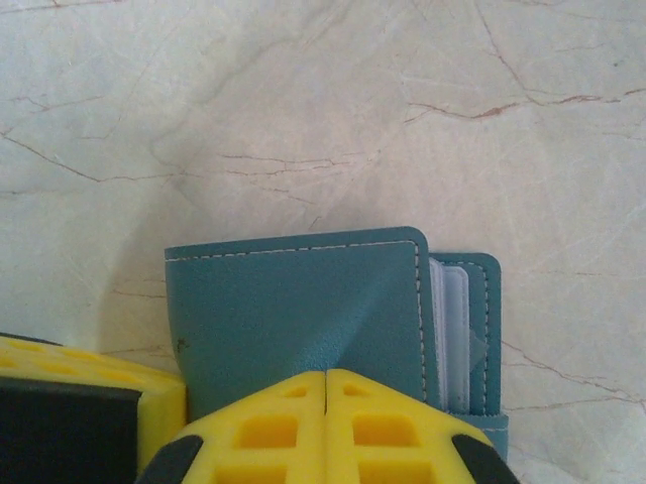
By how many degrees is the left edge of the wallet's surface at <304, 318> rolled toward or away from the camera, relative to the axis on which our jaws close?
3 deg away.
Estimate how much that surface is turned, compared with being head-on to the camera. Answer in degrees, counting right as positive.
-6
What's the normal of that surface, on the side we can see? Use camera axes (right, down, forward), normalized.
(-0.06, 0.02, -1.00)
